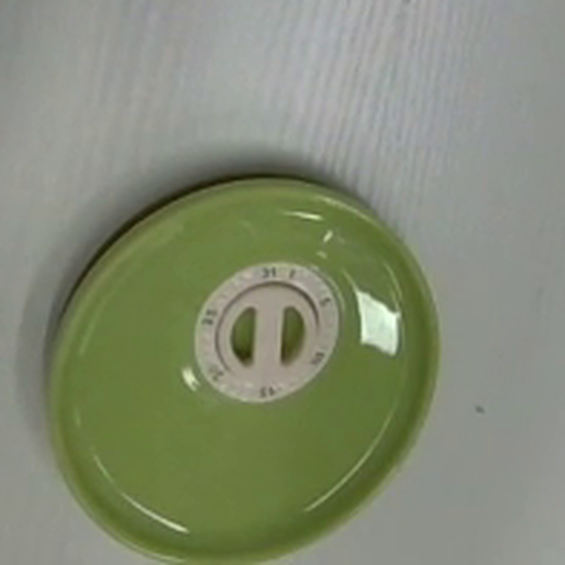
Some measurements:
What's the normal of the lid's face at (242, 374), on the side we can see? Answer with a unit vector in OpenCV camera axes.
(0.30, 0.45, -0.84)
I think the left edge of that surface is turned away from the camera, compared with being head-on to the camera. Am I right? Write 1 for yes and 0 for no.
0
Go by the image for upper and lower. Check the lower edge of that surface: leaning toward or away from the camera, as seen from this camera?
Away from the camera.
